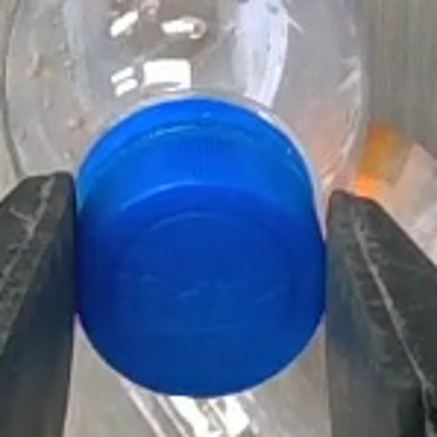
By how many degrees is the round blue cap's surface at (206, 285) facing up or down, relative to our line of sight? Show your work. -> Normal (right, down, forward): [0.07, 0.46, -0.89]
Result: down by 30°
